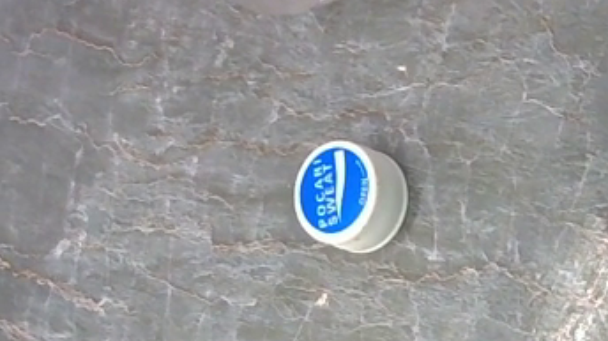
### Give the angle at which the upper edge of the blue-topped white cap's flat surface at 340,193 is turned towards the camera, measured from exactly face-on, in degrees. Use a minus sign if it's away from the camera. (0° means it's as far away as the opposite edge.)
-14

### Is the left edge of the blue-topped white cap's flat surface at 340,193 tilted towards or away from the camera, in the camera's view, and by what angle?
37 deg away.

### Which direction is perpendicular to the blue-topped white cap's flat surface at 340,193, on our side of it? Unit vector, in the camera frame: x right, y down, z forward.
[-0.62, -0.22, -0.75]

